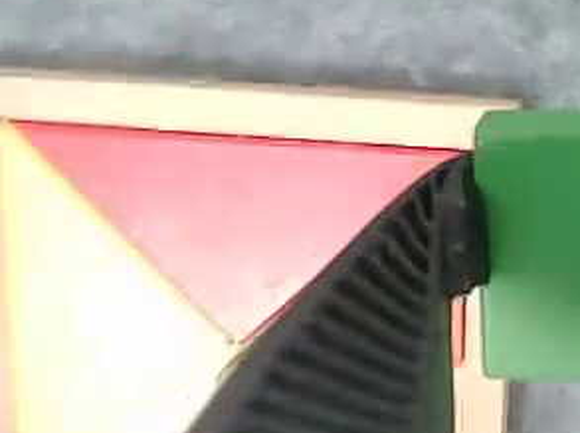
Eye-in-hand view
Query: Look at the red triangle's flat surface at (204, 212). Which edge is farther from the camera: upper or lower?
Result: the lower edge
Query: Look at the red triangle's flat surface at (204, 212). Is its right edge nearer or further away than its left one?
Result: nearer
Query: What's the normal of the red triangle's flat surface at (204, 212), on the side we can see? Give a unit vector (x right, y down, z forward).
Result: [-0.33, 0.34, -0.88]
